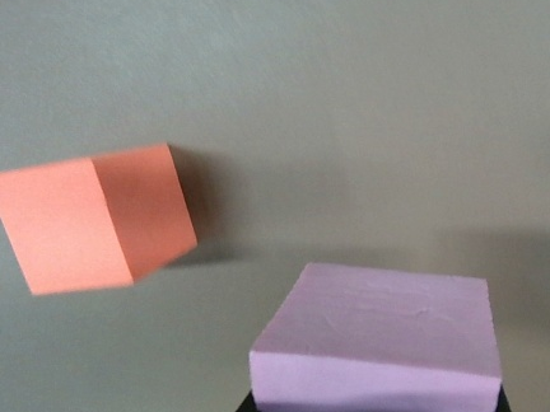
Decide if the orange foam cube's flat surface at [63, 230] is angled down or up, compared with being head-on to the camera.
Down.

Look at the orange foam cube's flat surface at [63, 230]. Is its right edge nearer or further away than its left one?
Nearer.

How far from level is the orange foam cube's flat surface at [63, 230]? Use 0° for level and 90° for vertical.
1°.

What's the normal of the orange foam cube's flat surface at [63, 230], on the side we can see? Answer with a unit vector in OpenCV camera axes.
[-0.35, 0.26, -0.90]

